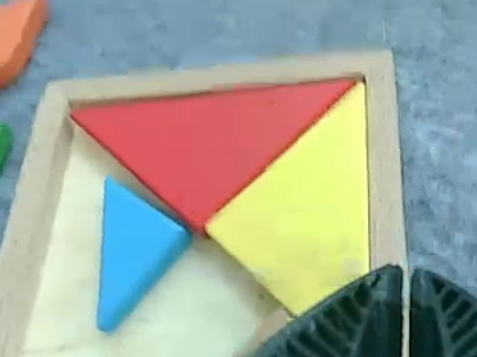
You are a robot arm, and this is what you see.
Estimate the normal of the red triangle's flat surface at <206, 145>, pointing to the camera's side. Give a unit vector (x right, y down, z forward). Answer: x=-0.33, y=-0.47, z=-0.82
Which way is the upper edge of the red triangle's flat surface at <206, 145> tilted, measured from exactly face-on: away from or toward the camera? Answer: Away from the camera
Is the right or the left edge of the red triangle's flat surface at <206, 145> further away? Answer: The left edge
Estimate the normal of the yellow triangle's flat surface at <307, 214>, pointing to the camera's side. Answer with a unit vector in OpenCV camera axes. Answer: x=-0.31, y=-0.46, z=-0.83
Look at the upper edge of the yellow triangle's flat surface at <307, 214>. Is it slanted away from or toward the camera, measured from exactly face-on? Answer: Away from the camera
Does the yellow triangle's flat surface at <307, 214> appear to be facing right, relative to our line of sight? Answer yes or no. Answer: No
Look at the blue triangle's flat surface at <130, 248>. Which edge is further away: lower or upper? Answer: The upper edge
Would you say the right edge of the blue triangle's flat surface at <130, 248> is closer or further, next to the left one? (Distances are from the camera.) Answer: Closer
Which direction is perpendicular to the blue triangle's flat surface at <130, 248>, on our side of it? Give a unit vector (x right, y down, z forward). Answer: x=-0.34, y=-0.45, z=-0.83
